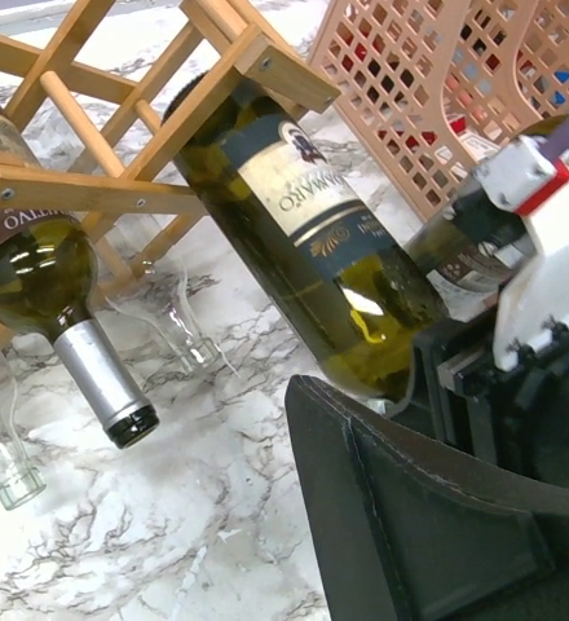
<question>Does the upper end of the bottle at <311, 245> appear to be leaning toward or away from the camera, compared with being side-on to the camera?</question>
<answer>away</answer>
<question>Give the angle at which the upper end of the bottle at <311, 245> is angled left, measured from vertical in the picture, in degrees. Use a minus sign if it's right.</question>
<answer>36</answer>
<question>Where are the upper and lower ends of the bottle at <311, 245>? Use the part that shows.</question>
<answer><210, 106> and <415, 390></answer>
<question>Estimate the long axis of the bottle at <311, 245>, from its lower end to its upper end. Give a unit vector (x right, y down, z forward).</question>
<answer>[-0.55, -0.82, 0.17]</answer>
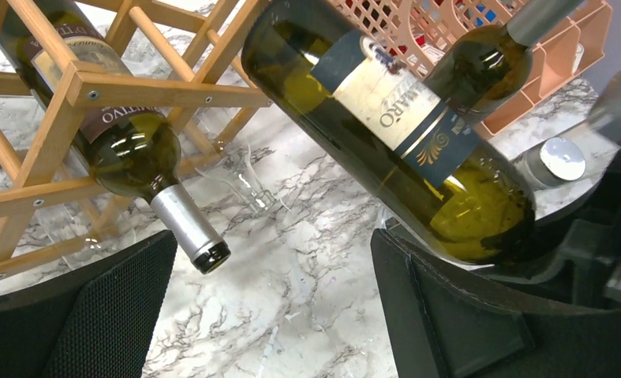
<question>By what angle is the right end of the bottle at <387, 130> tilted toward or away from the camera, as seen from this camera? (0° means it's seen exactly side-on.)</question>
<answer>toward by 1°</answer>
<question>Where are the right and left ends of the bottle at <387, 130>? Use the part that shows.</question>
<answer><524, 256> and <260, 15></answer>
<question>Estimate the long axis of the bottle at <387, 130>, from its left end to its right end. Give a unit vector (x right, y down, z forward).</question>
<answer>[0.72, 0.69, -0.06]</answer>
